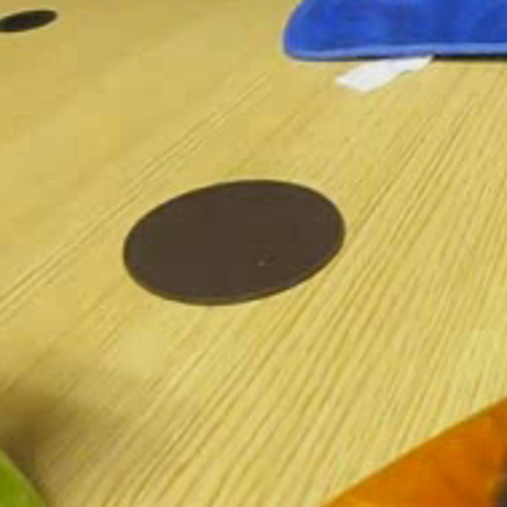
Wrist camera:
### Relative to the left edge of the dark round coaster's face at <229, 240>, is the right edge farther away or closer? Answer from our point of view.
Closer.

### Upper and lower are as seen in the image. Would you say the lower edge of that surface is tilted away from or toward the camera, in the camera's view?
Toward.

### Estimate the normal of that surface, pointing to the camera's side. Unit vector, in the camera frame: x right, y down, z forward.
x=-0.19, y=-0.81, z=-0.55

